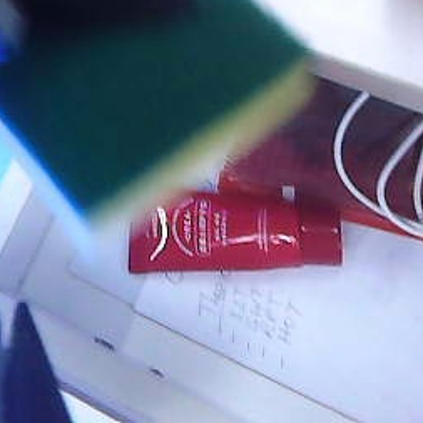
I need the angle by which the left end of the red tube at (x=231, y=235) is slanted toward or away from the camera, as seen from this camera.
Away by 7°.
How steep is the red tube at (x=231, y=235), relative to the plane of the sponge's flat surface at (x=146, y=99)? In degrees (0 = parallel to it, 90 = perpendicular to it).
21°.
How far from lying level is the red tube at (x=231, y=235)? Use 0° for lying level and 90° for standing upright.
7°.
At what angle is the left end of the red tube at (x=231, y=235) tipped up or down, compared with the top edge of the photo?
Down by 3°.
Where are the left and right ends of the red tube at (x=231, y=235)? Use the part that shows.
(x=127, y=240) and (x=341, y=229)
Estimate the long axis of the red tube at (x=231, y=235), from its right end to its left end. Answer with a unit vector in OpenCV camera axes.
(-0.99, 0.08, 0.13)
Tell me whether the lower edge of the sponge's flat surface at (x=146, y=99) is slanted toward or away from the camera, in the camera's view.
Toward.
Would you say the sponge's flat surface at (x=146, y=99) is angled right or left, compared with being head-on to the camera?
Right.
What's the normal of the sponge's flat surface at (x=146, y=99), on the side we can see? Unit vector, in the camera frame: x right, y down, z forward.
(0.22, -0.35, -0.91)
